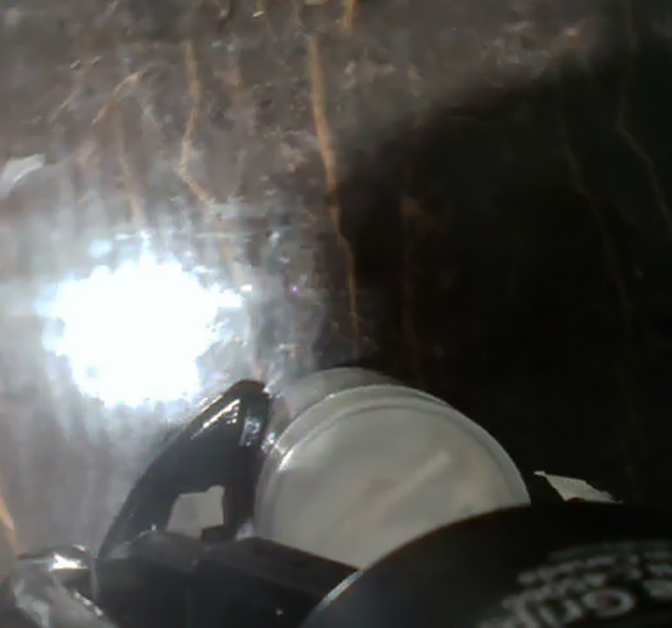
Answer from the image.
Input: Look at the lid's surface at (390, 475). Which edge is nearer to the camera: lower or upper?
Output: Upper
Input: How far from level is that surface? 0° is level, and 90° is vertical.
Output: 10°
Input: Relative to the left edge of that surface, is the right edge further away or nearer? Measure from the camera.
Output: Further away
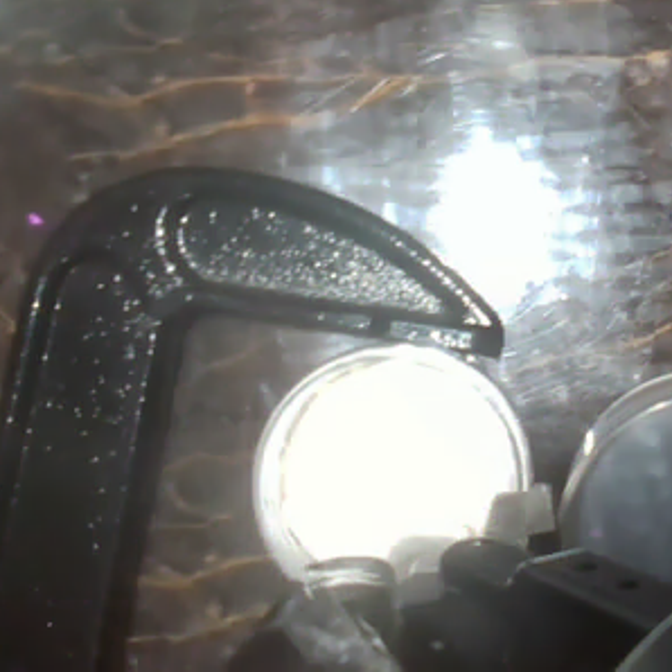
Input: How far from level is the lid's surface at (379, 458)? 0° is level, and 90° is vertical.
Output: 7°
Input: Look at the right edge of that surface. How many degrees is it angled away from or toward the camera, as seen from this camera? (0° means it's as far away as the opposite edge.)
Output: 6° toward
